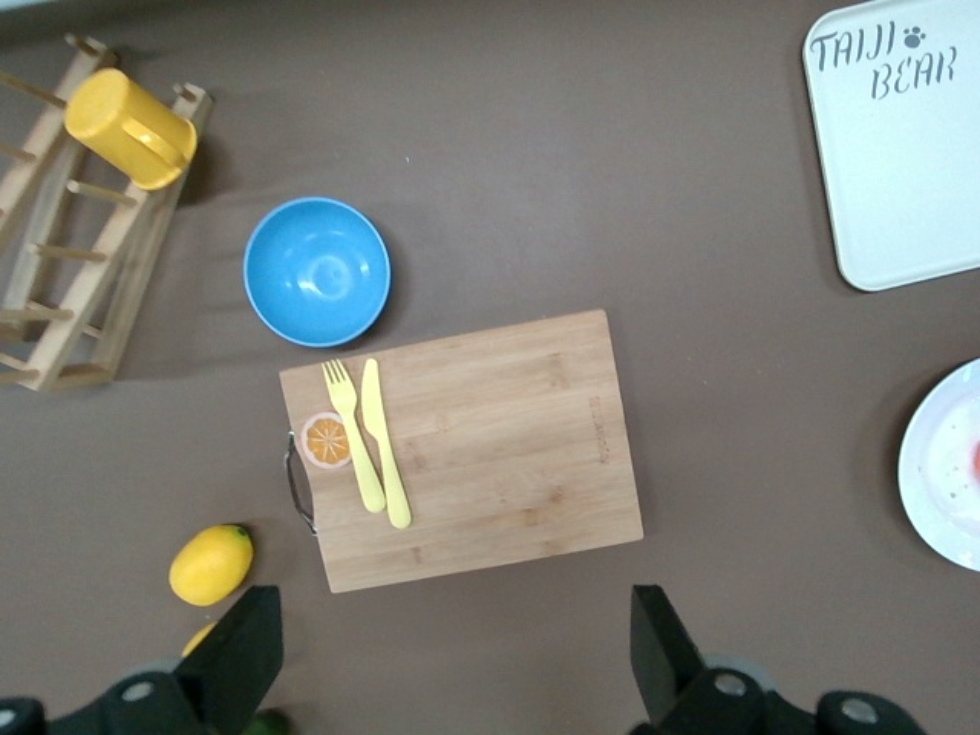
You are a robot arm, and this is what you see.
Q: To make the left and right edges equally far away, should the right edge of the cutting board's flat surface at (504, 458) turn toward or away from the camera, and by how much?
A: 0°
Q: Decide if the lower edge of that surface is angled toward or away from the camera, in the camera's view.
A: Away from the camera
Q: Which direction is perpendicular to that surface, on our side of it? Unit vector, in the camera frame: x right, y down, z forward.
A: x=-0.03, y=0.09, z=-1.00
